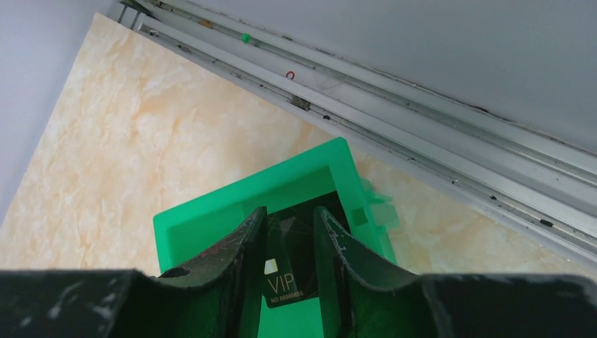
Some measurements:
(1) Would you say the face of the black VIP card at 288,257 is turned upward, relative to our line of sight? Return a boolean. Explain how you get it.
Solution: Normal (right, down, forward): [-0.10, 0.13, -0.99]
Result: False
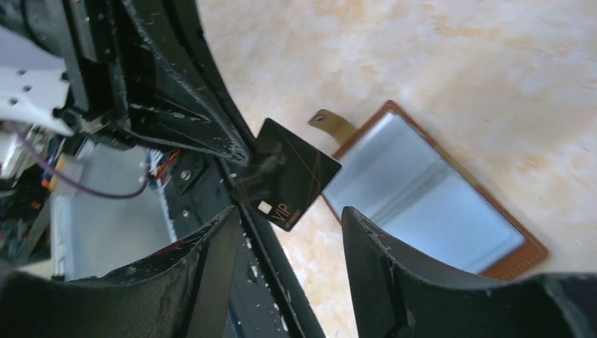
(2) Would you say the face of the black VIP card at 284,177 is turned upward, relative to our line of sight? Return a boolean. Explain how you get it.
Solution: Normal (right, down, forward): [-0.30, 0.47, -0.83]
Result: False
